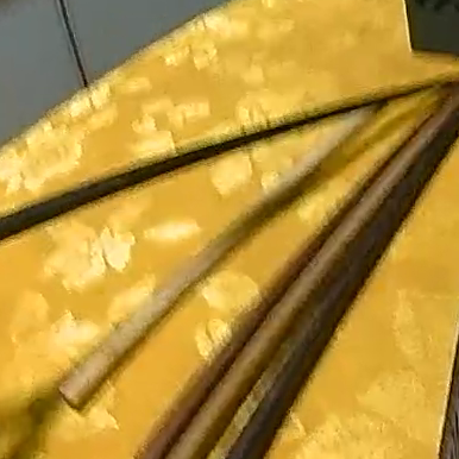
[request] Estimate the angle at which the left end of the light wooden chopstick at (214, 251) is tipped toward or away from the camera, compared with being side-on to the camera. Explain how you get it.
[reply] Ends: left (66, 402); right (376, 111)
Axis, right to left (right, down, forward): x=-0.65, y=0.57, z=-0.50
Result: toward by 31°
